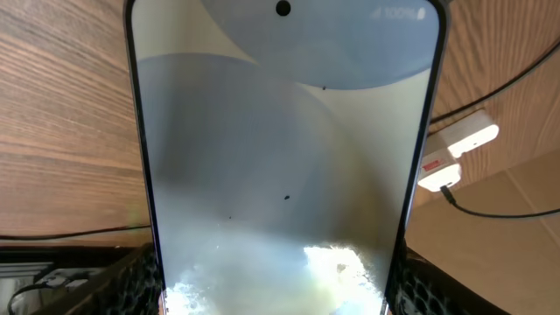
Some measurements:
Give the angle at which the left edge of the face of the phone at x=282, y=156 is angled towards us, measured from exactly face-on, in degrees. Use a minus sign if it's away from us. -3
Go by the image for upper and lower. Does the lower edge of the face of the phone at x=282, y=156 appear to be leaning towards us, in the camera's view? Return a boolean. False
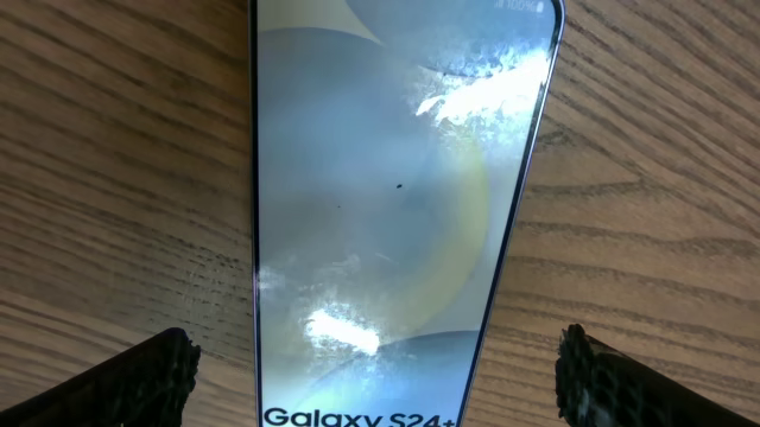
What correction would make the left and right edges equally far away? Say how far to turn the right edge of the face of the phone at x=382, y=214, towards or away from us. Turn it 3° towards us.
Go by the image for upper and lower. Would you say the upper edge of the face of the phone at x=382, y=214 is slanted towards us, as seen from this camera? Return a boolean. True
